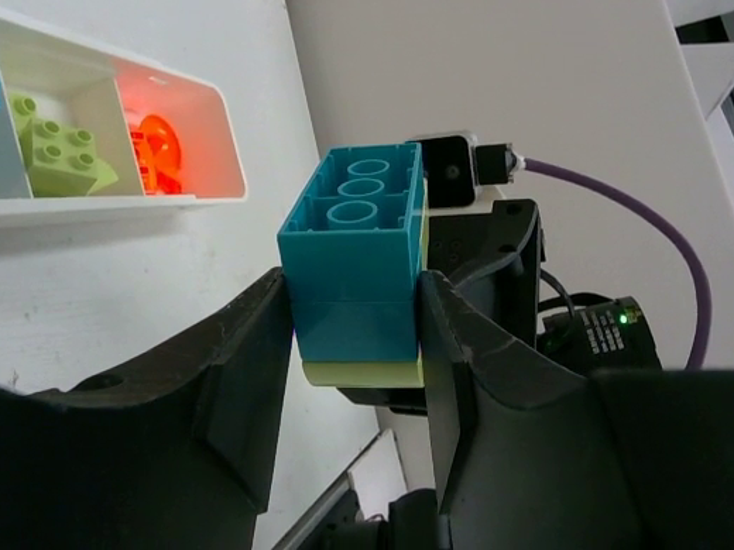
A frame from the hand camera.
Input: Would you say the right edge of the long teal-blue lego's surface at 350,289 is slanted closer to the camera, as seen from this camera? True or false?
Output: true
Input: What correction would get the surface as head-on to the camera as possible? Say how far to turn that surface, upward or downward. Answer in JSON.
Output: {"turn": "up", "degrees": 31}
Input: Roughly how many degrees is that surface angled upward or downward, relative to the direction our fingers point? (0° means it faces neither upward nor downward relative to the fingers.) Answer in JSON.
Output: {"direction": "up", "degrees": 28}
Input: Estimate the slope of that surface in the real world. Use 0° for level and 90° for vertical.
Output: 88°
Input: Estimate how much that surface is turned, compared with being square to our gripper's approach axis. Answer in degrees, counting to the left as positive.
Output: 5
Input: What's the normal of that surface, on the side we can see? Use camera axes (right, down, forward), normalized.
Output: (-0.10, 0.49, -0.87)
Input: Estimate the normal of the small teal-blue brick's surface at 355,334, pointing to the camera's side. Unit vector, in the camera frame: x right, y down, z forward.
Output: (-0.11, 0.48, -0.87)
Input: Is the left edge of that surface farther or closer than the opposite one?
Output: farther
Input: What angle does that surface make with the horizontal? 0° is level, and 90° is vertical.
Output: 88°
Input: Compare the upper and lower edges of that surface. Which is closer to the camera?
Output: upper
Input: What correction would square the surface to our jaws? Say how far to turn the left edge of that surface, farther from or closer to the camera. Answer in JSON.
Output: {"turn": "closer", "degrees": 4}
